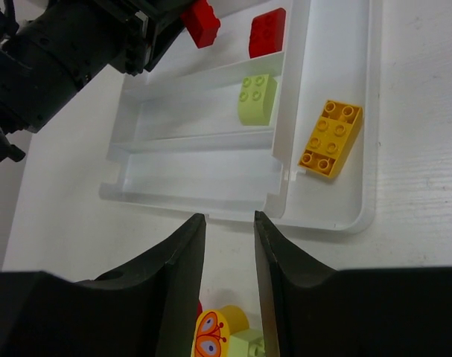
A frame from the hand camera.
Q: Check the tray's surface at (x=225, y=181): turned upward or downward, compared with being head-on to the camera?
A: Up.
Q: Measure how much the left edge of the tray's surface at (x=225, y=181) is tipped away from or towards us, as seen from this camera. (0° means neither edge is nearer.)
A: Away by 37 degrees.
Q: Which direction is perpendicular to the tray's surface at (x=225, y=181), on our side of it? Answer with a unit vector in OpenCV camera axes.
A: [-0.59, -0.22, -0.78]
